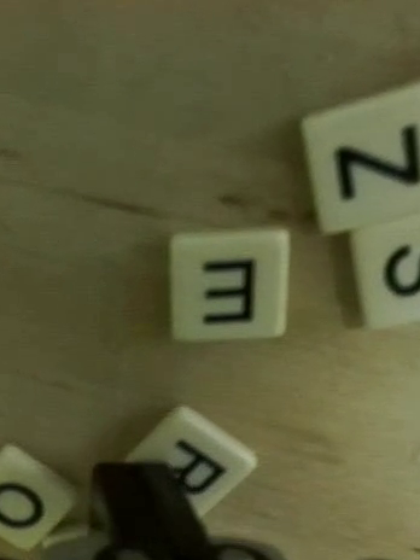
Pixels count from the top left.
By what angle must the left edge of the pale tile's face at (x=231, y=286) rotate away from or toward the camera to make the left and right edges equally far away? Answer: Turn it away from the camera by 6 degrees.
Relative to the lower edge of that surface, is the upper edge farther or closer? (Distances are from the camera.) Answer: Closer.
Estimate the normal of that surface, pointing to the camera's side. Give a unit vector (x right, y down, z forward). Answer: x=0.08, y=0.36, z=-0.93
